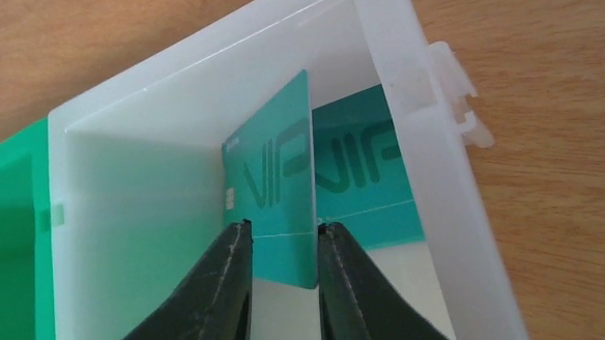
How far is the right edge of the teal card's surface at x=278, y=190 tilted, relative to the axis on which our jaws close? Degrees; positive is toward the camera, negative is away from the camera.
66
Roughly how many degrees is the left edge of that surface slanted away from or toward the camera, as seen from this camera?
away from the camera by 67°
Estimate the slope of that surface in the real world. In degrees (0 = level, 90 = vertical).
36°
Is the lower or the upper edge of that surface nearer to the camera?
the lower edge
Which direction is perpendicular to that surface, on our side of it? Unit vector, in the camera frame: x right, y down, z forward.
x=-0.90, y=-0.09, z=-0.43
